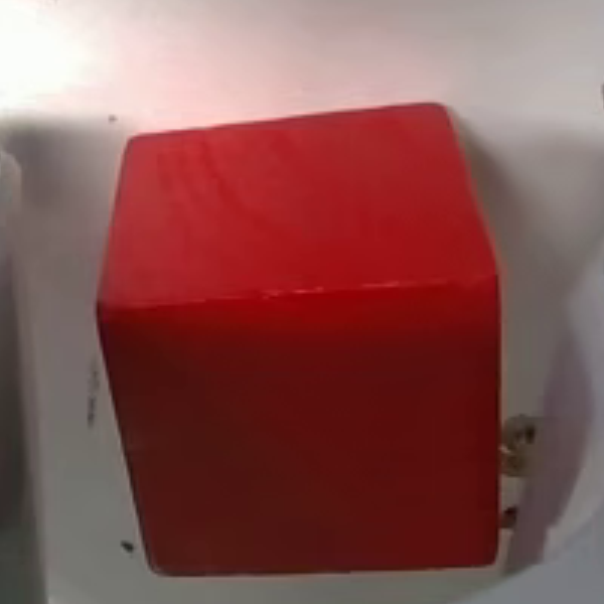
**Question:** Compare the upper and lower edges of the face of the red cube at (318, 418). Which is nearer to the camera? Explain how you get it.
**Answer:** Normal (right, down, forward): [0.04, 0.51, -0.86]
Result: upper

